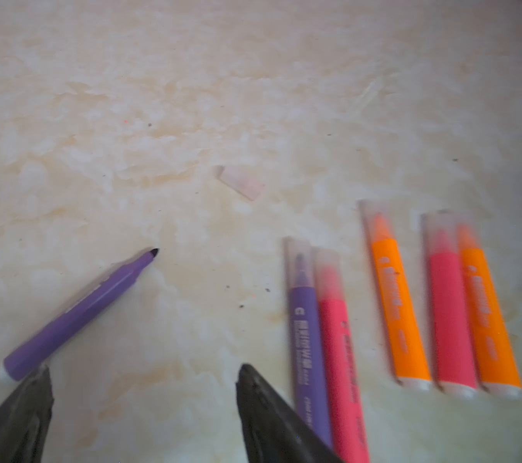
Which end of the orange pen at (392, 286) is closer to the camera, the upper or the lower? Lower
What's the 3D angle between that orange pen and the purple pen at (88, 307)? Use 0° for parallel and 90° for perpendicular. 37 degrees
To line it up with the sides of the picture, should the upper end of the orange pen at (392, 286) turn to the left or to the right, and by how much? Turn it 14 degrees right
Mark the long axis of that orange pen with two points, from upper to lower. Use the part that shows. (370, 199) and (419, 389)
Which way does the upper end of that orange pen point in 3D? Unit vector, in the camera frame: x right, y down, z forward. (-0.01, -0.85, 0.52)
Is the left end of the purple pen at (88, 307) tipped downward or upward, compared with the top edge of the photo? Down
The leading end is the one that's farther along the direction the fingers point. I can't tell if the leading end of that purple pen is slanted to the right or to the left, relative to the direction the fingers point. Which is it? Right
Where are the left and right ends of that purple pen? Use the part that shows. (0, 380) and (158, 249)
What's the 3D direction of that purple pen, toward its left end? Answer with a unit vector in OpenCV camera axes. (-0.55, 0.55, -0.63)
